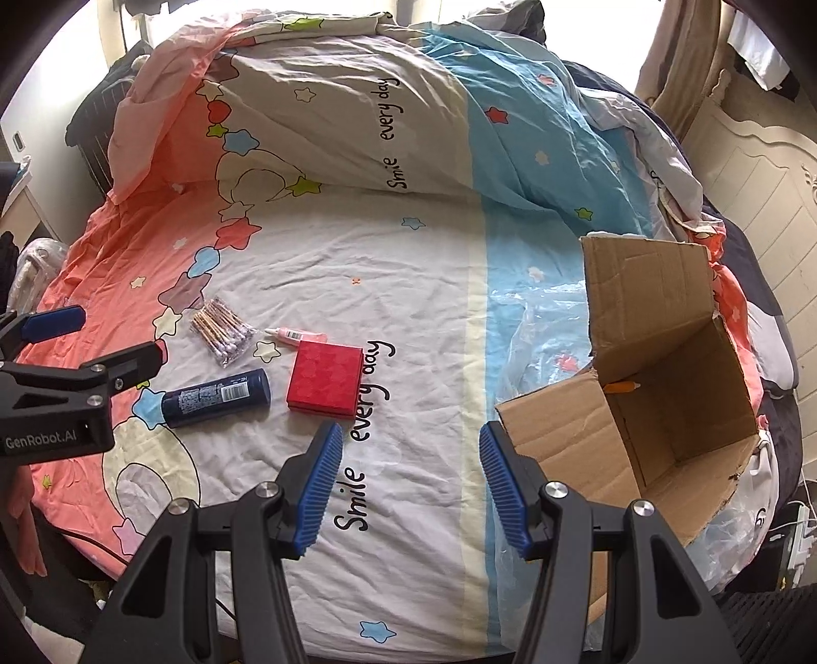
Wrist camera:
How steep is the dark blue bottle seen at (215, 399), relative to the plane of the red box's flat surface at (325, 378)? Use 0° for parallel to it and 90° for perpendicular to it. 2 deg.
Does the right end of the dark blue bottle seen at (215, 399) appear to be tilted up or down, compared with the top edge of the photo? Up.
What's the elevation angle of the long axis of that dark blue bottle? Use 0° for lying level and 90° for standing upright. 0 deg.
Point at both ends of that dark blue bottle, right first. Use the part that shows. (269, 385) and (162, 414)
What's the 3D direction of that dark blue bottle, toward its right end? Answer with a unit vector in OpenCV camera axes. x=0.94, y=-0.24, z=0.23
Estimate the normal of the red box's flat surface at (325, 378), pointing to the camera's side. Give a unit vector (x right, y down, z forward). x=0.12, y=-0.47, z=-0.87
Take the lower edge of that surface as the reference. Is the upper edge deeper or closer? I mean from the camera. Deeper.
